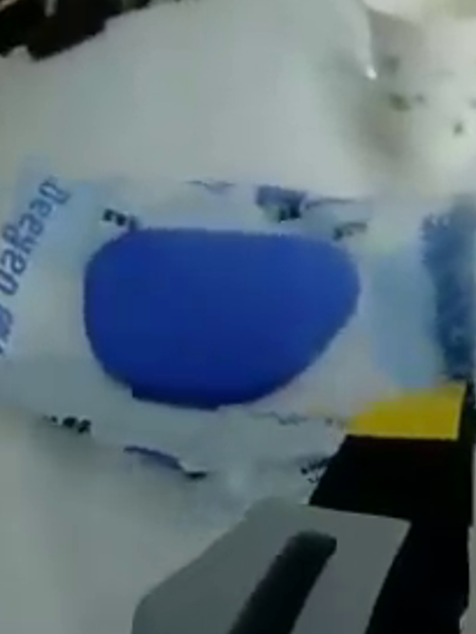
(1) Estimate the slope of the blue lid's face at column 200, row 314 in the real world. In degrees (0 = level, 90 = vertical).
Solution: 3 degrees
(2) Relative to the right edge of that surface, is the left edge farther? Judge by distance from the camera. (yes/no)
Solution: yes
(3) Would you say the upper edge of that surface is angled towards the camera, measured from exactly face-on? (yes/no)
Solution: no
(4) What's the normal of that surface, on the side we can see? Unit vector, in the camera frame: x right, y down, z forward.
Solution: [-0.26, -0.54, -0.80]
